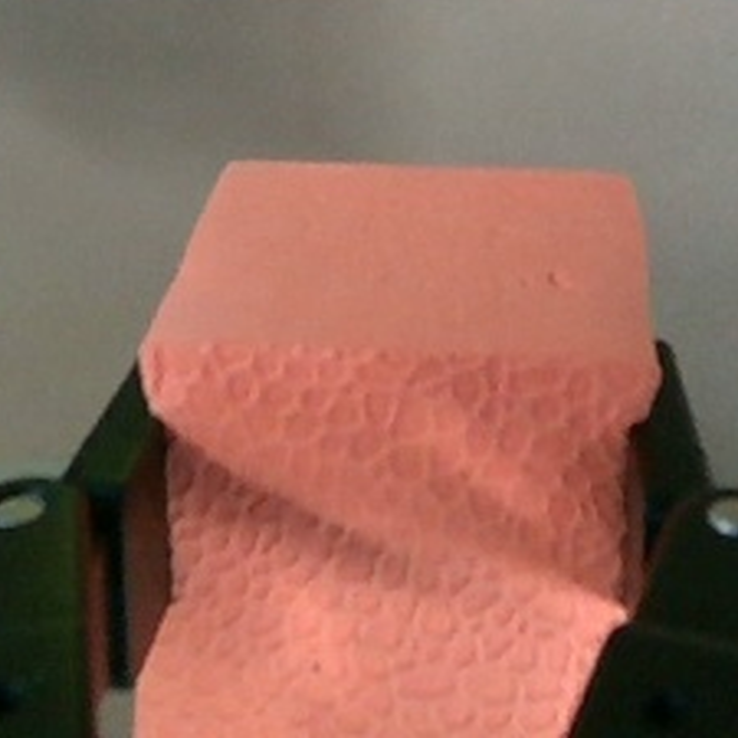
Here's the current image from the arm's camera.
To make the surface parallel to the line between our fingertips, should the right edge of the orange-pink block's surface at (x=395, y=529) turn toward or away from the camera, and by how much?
Turn it 1 deg away from the camera.
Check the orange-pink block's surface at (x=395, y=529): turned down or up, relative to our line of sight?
Down.
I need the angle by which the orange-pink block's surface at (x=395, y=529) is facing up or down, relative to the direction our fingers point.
4 deg down.
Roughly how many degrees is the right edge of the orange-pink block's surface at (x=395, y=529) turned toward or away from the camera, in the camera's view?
5 deg toward the camera.
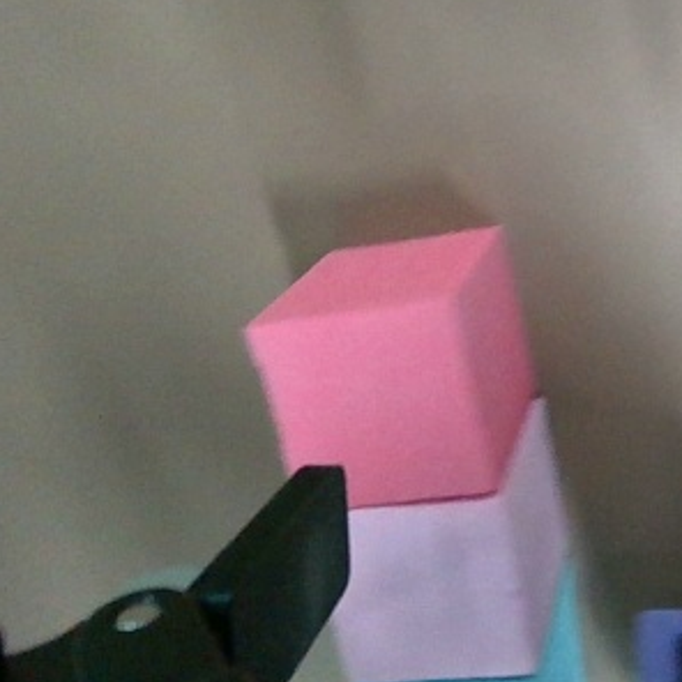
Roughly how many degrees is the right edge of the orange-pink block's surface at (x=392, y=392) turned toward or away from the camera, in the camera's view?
20 deg toward the camera.
